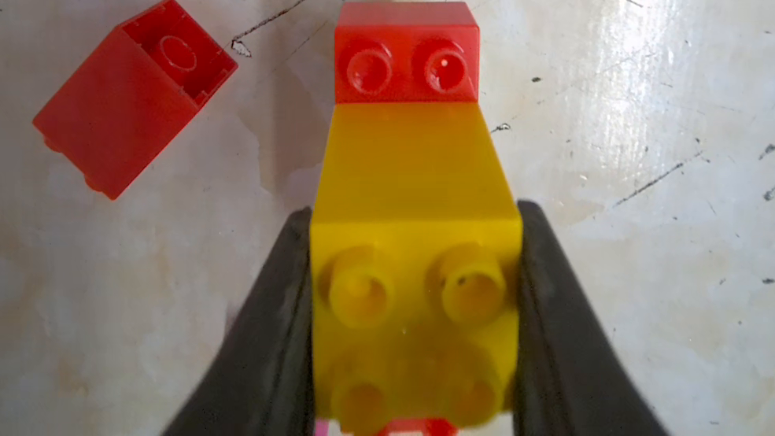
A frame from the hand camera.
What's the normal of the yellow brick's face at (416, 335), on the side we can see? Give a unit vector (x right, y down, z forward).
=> (0.02, 0.44, -0.90)
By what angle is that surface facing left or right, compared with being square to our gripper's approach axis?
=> 3° right
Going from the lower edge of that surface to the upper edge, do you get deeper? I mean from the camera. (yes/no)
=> no
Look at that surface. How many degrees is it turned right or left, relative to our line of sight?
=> 5° right
